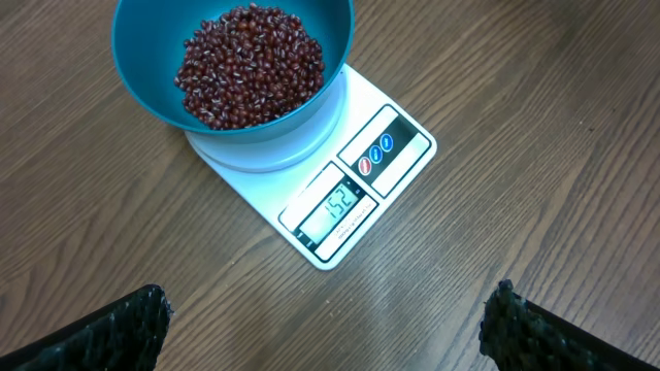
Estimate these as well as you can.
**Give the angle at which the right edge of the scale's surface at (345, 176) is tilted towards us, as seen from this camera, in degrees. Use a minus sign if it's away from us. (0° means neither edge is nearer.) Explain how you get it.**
Normal (right, down, forward): [0.05, -0.18, -0.98]
Result: -5

